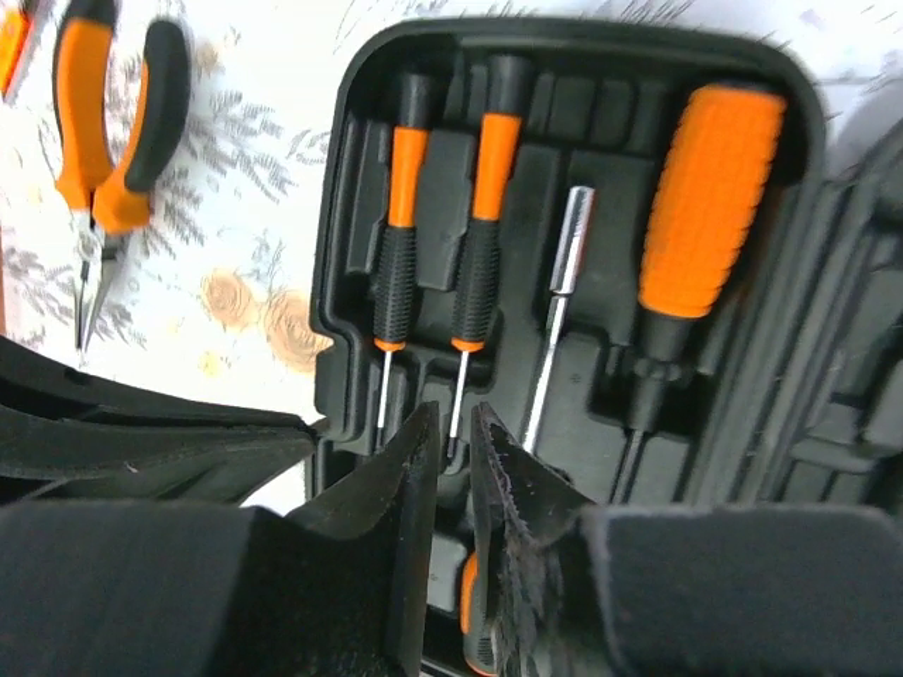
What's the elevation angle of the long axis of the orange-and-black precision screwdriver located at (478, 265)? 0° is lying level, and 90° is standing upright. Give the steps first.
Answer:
Ends: upper (510, 55); lower (449, 457)
Axis, lower to upper (right, down, forward): [0.13, -0.91, -0.39]
Up: [-0.32, 0.29, -0.90]
Result: 3°
